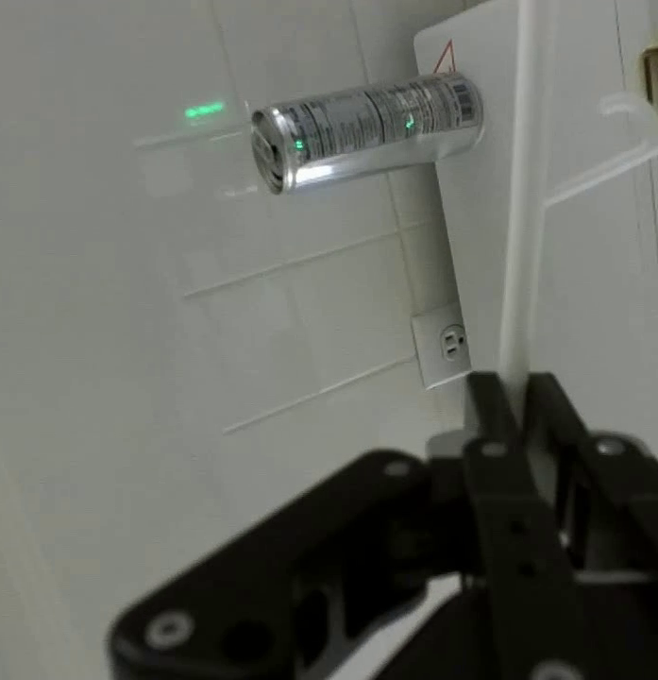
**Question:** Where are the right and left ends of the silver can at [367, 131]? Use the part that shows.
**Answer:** [483, 105] and [252, 156]

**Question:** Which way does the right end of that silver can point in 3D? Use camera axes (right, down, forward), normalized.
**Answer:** (0.89, -0.31, 0.33)

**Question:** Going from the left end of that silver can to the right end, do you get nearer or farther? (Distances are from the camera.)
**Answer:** farther

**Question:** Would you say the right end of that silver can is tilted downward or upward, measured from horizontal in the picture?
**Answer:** up

